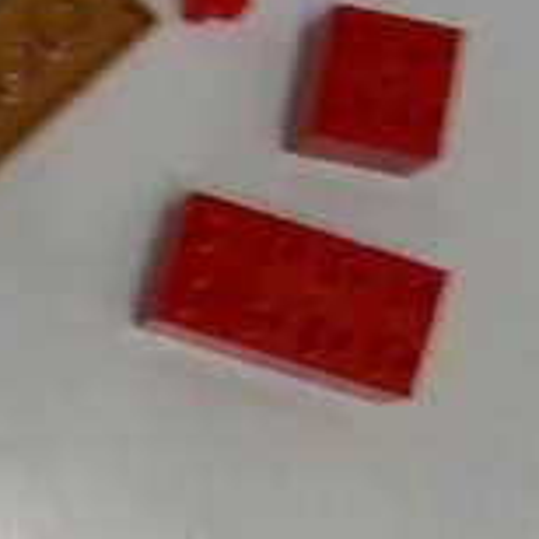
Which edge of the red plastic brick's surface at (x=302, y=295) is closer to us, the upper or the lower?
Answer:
lower
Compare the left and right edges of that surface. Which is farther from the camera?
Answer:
right
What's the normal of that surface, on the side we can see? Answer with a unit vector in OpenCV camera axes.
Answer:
x=0.30, y=-0.16, z=-0.94
